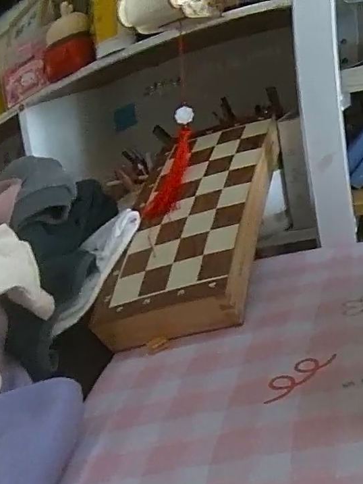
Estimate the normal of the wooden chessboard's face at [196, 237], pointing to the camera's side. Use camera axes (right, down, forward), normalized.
x=-0.42, y=-0.69, z=-0.59
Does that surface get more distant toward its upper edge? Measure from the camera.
Yes.
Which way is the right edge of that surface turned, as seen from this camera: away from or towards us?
Towards us.
